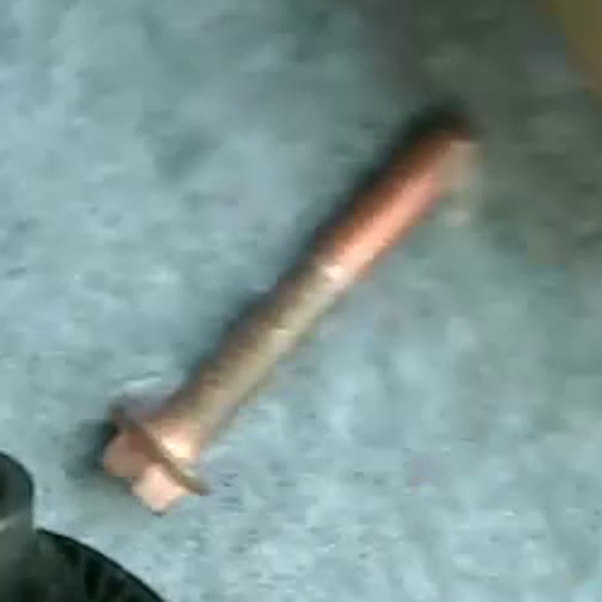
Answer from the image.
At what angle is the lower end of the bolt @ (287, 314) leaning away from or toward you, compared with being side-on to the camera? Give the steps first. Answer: Ends: lower (124, 487); upper (466, 126)
Axis, upper to lower (right, down, forward): [-0.67, 0.73, -0.14]
Result: toward by 8°
